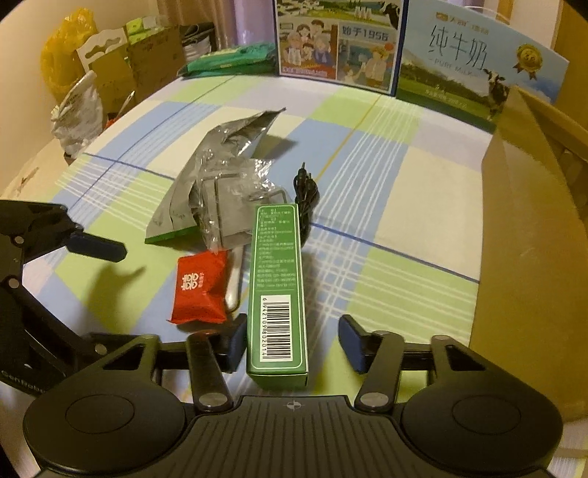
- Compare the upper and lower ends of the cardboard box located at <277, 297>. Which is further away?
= Upper.
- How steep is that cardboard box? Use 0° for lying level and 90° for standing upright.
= 2 deg.
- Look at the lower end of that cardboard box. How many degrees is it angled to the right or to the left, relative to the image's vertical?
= 0 deg.
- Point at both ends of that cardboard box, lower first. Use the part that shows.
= <277, 389> and <278, 203>
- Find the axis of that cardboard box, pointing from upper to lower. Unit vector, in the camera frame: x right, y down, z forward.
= [0.03, 0.79, -0.62]
